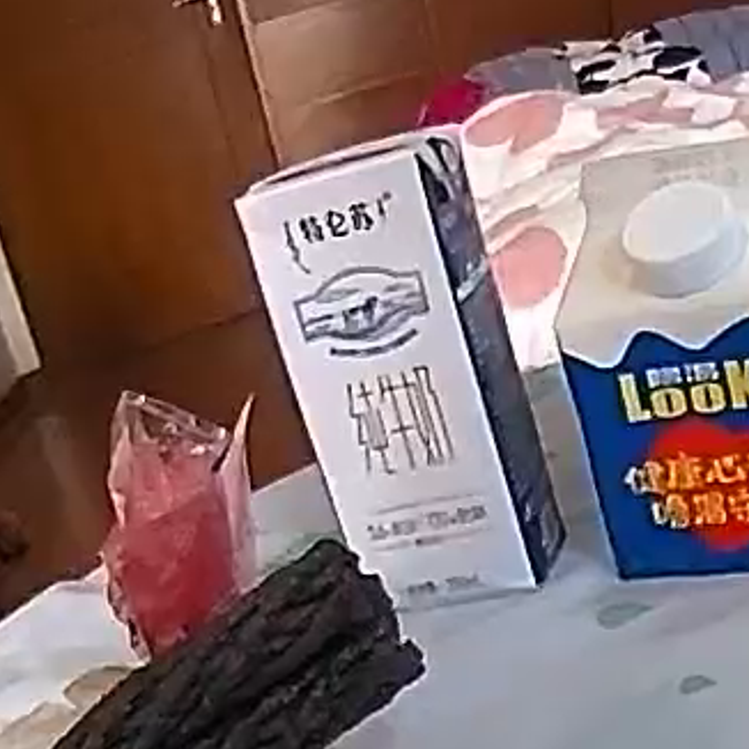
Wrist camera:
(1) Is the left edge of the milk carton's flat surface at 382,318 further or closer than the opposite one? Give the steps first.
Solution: Normal (right, down, forward): x=-0.33, y=0.37, z=-0.87
Result: Further
